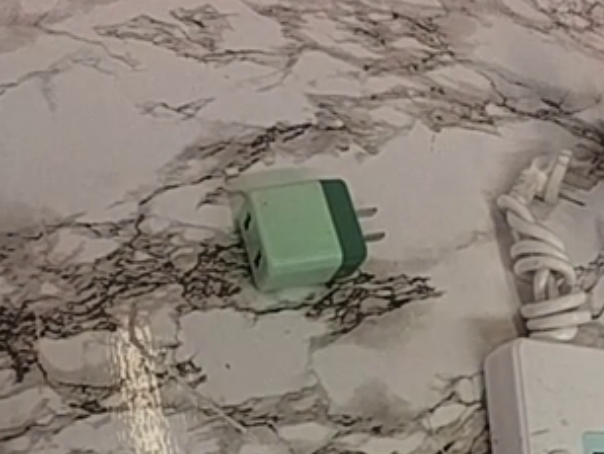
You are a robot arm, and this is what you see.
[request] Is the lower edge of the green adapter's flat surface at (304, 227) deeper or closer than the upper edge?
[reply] Closer
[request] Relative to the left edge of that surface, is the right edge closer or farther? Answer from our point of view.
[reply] Farther
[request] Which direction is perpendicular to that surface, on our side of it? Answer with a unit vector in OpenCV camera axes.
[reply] [0.26, -0.46, -0.85]
